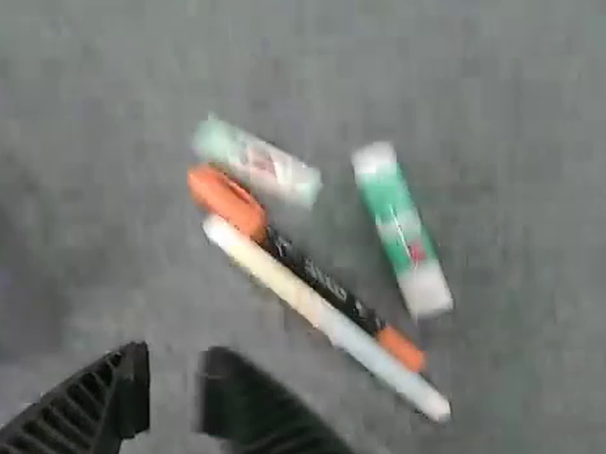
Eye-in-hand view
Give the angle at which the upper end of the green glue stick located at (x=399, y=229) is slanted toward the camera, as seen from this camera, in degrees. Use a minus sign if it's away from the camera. -4
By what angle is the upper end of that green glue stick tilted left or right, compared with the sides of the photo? 24° left.
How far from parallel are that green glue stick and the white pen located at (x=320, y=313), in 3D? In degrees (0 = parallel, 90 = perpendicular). 30°.
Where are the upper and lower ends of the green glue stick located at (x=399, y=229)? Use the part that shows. (x=363, y=147) and (x=436, y=314)
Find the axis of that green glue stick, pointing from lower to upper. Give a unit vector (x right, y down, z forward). [-0.38, -0.92, 0.13]
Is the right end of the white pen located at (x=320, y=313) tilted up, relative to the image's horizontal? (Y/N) N
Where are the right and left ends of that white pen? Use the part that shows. (x=448, y=418) and (x=205, y=220)
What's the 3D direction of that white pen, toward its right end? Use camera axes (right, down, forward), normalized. [0.77, 0.64, 0.06]
